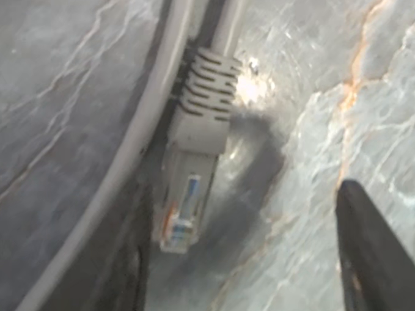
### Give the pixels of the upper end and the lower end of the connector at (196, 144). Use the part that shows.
(217, 51) and (172, 253)

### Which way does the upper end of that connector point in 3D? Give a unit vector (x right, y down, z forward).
x=0.22, y=-0.93, z=-0.29

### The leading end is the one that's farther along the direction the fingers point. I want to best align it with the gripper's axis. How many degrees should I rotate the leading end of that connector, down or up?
turn it 58° down

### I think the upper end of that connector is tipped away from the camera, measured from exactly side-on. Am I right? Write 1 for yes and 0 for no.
0

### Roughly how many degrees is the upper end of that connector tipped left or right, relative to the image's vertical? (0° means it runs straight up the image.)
12° right

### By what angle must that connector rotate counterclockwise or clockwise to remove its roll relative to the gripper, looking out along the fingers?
turn it 16° counterclockwise

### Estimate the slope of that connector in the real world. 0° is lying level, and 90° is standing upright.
0°

